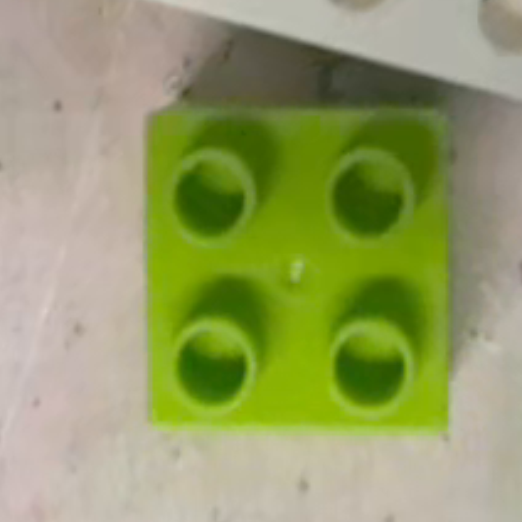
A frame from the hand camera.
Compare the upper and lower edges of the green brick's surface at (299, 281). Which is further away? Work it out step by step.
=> Normal (right, down, forward): (-0.14, 0.17, -0.98)
Result: lower
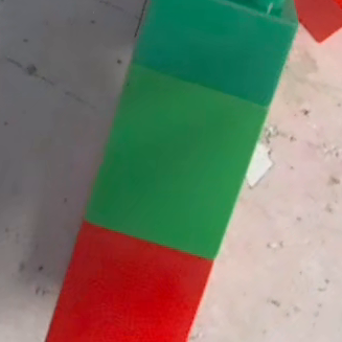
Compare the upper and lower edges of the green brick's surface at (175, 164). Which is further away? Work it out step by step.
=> Normal (right, down, forward): (-0.09, 0.56, -0.83)
Result: lower
